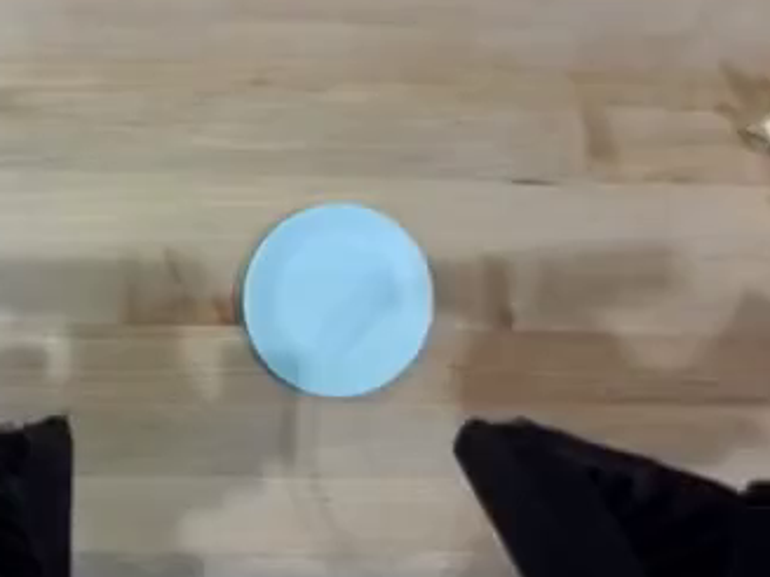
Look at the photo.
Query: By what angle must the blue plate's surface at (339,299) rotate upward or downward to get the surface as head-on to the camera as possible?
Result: Turn it 3° down.
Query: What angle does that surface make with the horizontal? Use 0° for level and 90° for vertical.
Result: 1°.
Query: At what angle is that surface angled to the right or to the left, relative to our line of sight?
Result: 20° right.
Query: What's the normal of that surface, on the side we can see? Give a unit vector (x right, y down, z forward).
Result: x=0.38, y=-0.06, z=-0.92
